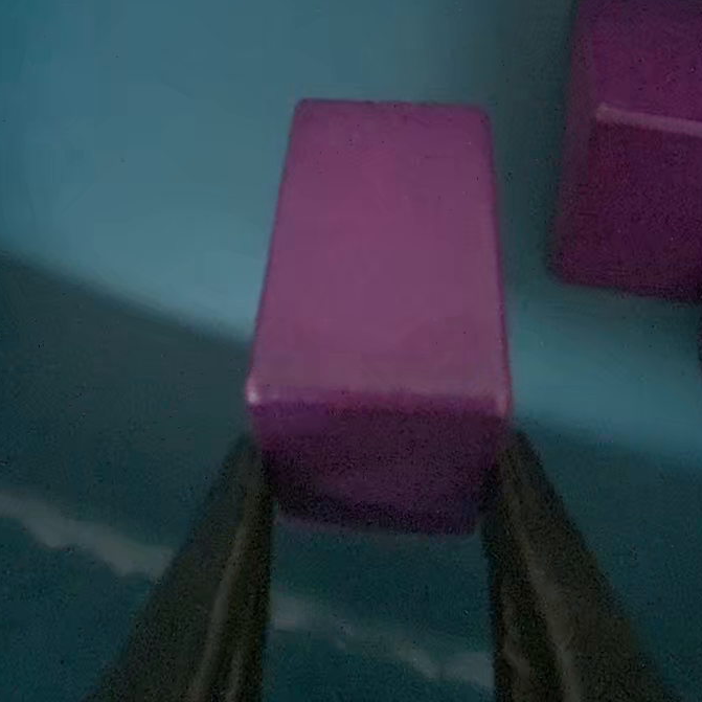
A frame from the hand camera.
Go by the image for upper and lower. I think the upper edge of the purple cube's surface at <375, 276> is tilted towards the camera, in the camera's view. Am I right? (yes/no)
No
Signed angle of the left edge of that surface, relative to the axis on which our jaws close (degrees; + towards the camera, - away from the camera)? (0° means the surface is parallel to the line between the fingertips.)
3
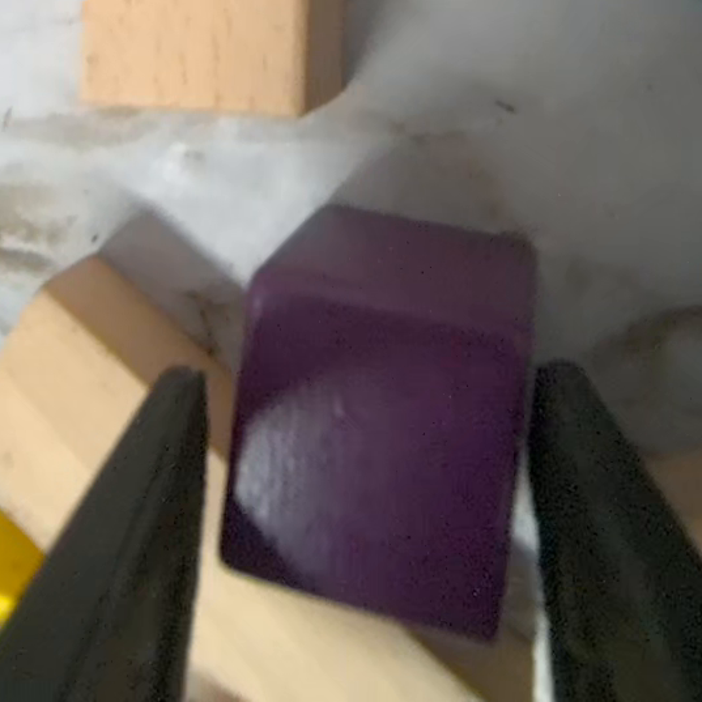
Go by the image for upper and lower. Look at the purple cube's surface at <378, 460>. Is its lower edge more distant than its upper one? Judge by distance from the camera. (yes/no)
Yes
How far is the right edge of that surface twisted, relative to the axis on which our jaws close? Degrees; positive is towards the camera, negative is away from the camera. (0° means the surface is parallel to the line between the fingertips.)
8
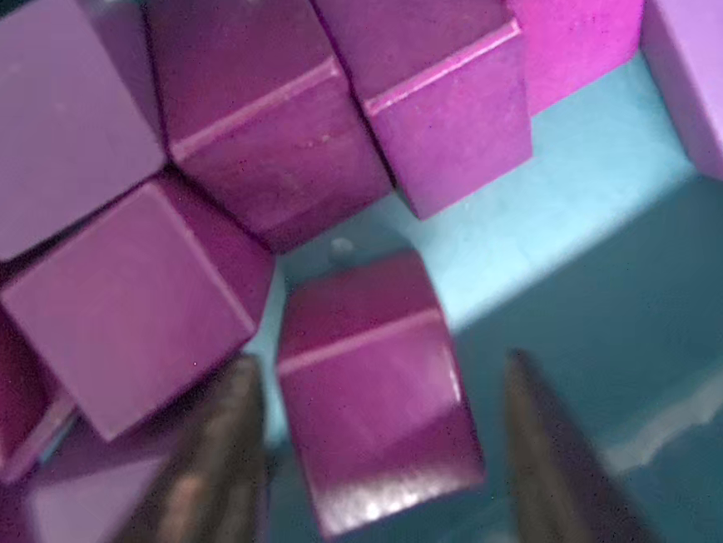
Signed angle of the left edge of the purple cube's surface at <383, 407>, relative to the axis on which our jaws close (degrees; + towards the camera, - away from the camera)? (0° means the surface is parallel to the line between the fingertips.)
2
